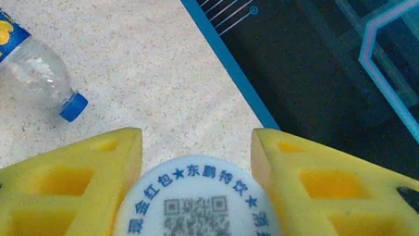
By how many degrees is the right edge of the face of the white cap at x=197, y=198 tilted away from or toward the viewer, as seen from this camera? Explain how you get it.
Normal (right, down, forward): x=0.05, y=-0.62, z=-0.79
Result: 2° away from the viewer.

